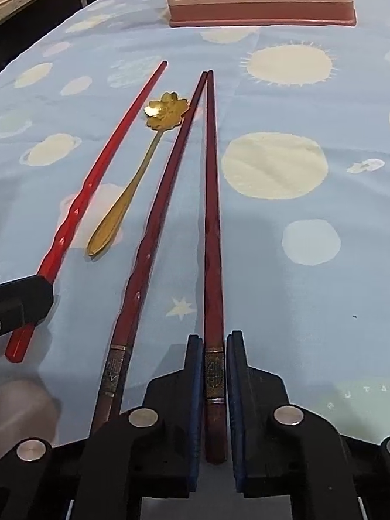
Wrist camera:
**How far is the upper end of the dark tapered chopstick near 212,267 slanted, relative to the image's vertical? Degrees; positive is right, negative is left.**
-1

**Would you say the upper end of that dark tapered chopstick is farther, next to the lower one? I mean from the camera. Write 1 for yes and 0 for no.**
1

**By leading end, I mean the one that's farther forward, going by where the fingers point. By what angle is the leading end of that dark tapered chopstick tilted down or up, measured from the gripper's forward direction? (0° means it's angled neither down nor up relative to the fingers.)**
40° up

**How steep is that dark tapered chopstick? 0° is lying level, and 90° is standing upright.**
2°

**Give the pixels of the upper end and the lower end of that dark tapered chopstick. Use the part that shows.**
210,71 and 216,463

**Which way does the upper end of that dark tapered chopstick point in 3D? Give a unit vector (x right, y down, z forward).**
[0.02, -0.82, 0.57]

